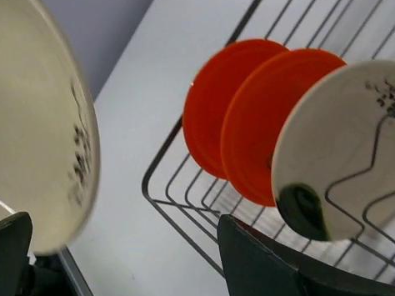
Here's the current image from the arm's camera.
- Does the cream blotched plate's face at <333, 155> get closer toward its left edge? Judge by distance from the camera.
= Yes.
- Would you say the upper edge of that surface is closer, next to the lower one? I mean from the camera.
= Yes.
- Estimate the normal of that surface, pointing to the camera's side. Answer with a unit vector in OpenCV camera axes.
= (0.37, 0.23, -0.90)
